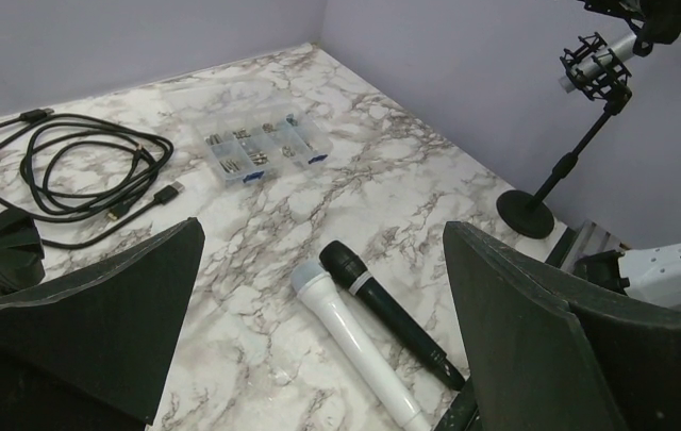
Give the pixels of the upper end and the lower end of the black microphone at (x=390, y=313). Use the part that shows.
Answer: (x=326, y=247) and (x=462, y=387)
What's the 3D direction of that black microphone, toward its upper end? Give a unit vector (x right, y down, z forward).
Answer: x=-0.69, y=-0.68, z=0.24
